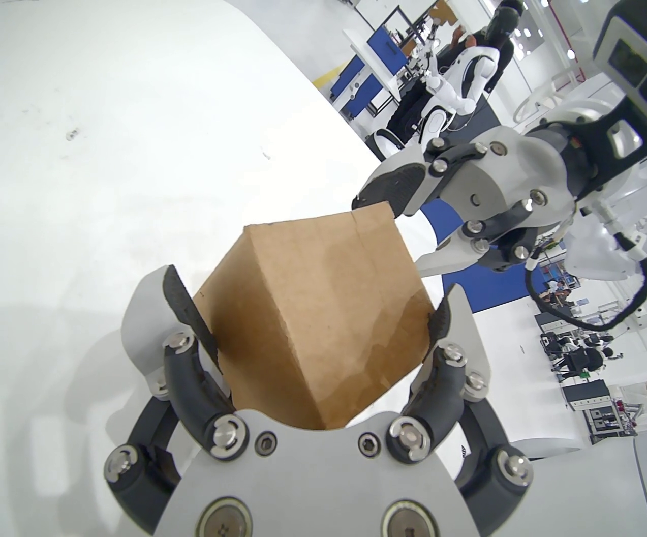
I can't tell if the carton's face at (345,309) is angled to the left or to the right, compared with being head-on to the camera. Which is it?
right

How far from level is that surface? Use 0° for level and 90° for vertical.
18 deg

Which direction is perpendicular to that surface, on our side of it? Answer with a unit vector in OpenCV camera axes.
(0.45, -0.32, -0.83)

